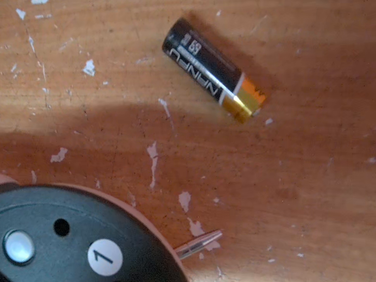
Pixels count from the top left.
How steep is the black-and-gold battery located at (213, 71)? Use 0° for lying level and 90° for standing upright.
0°
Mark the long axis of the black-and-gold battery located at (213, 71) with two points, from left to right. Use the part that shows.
(170, 30) and (256, 112)
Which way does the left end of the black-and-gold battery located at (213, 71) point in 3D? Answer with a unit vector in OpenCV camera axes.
(-0.74, -0.67, 0.02)
